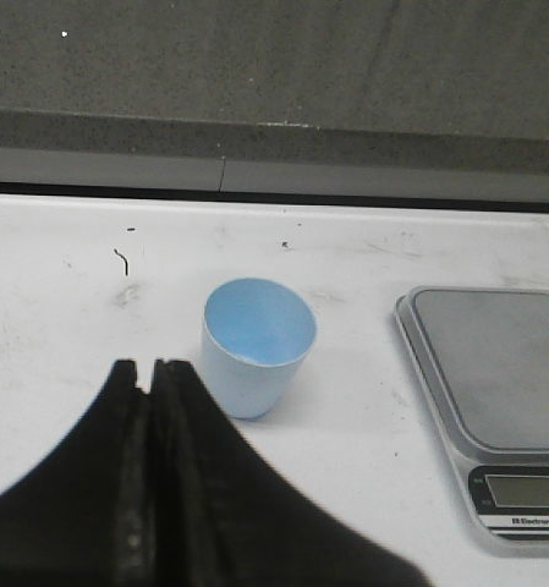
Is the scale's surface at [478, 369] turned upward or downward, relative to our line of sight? up
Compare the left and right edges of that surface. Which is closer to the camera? left
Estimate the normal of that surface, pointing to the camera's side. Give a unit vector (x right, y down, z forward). x=0.19, y=-0.65, z=-0.74
